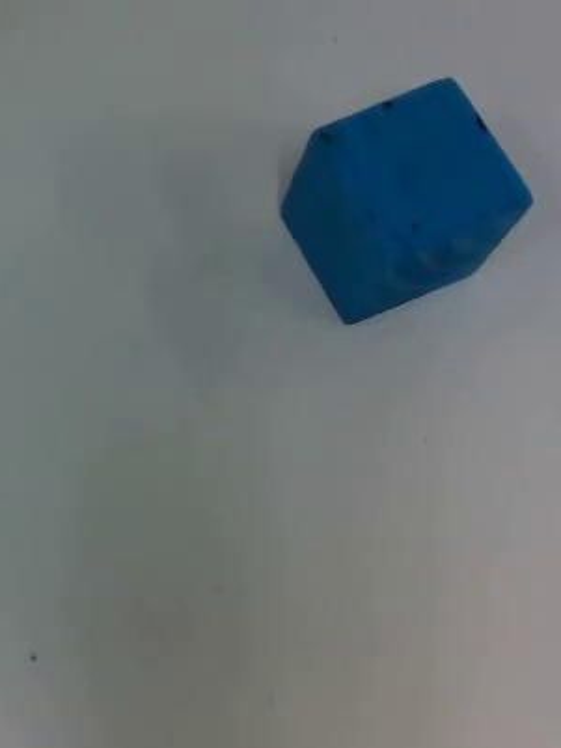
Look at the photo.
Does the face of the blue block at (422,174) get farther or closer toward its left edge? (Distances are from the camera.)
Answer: Closer
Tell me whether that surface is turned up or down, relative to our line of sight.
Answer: Up
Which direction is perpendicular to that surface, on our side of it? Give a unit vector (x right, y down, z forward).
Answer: (0.19, -0.37, -0.91)
